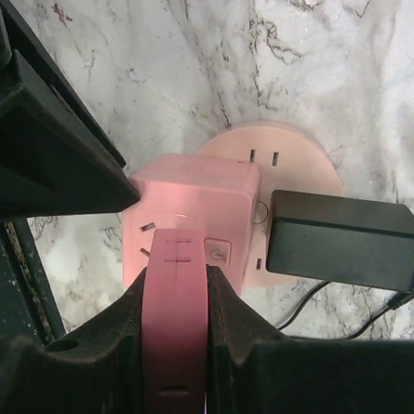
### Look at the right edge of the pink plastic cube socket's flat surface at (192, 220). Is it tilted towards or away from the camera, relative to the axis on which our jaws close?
towards the camera

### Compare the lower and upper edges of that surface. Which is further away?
the lower edge

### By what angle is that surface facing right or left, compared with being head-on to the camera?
14° left

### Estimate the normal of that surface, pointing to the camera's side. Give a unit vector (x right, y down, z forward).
[-0.20, 0.29, -0.94]

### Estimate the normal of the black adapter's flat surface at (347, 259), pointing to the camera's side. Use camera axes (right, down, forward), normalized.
[-0.17, 0.30, -0.94]

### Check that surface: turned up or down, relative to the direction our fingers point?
up

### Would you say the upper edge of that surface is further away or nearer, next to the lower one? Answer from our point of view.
nearer

